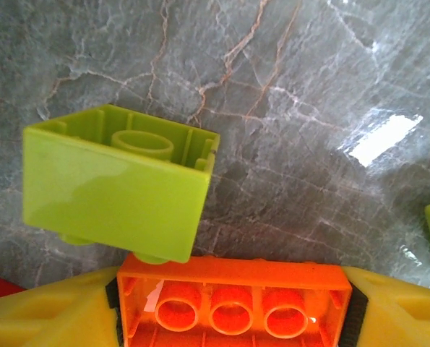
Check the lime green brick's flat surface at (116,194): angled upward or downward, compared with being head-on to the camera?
downward
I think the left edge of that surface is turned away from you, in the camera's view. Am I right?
yes
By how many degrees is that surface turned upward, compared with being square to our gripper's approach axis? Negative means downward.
7
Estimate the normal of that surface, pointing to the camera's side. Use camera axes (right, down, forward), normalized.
(-0.08, 0.32, -0.94)
